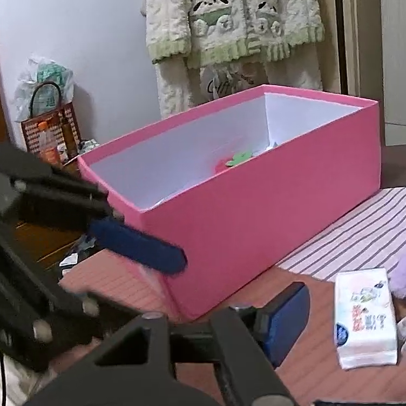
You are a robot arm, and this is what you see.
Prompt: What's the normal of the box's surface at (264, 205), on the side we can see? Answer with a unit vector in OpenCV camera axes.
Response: x=0.53, y=0.28, z=-0.80

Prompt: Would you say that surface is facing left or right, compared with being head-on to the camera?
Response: right

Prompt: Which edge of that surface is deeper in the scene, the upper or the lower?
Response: lower

